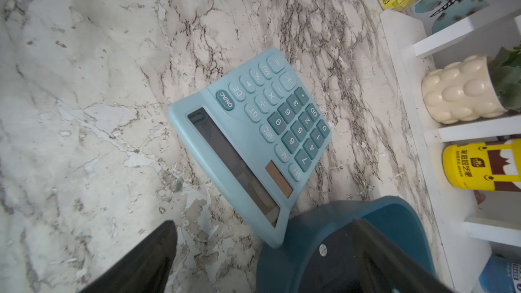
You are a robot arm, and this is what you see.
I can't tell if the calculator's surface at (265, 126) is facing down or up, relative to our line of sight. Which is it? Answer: Up
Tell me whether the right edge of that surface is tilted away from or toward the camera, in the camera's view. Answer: Away from the camera
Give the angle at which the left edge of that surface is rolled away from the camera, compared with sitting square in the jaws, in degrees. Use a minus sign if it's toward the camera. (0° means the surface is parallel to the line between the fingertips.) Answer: -33
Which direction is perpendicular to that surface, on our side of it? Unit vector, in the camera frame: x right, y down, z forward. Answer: x=0.54, y=-0.20, z=-0.82
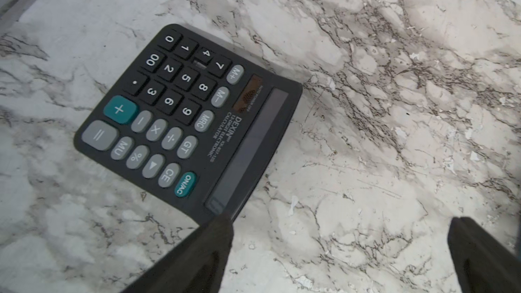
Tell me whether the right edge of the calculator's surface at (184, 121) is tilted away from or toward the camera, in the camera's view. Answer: Toward the camera
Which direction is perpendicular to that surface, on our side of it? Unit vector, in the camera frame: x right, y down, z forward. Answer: x=-0.23, y=-0.14, z=-0.96
